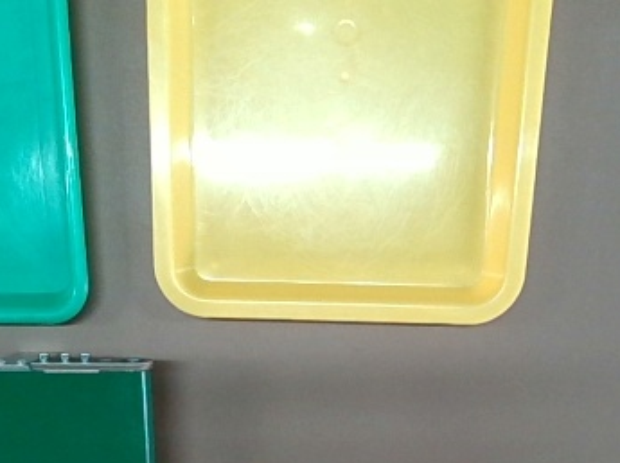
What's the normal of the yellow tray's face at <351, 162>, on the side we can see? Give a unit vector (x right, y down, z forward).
(-0.02, -0.01, -1.00)
